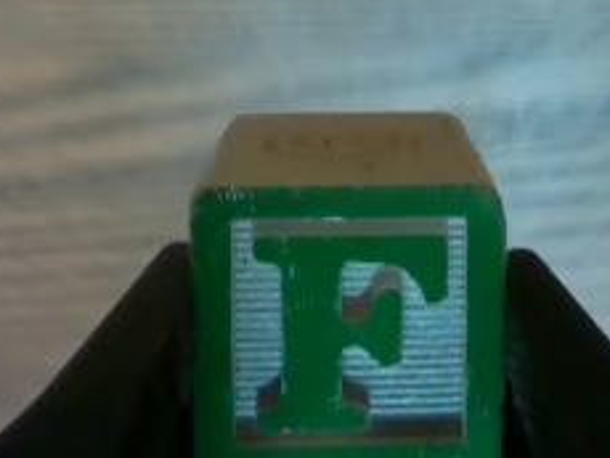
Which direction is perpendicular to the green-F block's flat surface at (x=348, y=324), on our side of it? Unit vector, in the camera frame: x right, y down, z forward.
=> (-0.03, 0.33, -0.94)
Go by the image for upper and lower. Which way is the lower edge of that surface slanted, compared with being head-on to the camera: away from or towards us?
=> away from us
